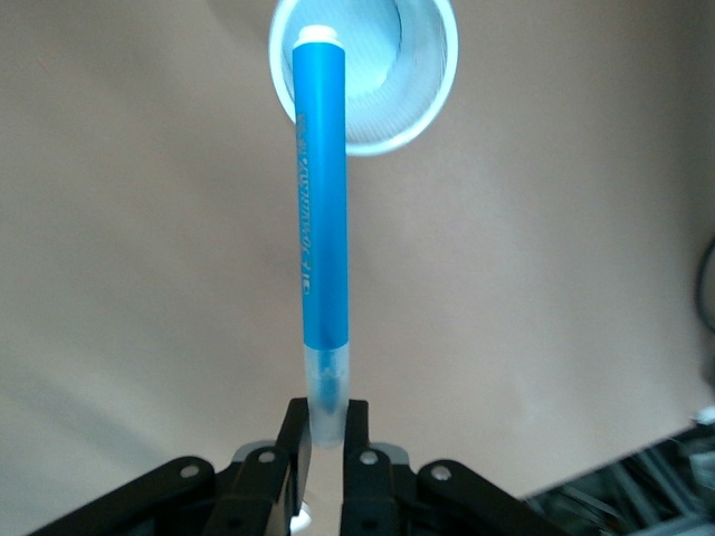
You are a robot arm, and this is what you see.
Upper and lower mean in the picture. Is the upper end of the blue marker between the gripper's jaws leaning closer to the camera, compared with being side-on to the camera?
yes

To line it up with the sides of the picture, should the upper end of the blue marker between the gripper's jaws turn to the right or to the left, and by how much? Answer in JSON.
{"turn": "right", "degrees": 2}

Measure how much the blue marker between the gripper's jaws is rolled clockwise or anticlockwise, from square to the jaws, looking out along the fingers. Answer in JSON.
{"direction": "none", "degrees": 0}

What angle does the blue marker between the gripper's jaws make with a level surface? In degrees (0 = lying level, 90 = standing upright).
20°

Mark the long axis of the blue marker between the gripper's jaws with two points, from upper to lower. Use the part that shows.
<319, 26> and <332, 447>

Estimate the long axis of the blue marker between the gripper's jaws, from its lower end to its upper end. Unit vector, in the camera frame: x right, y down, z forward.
x=-0.01, y=-0.97, z=-0.25

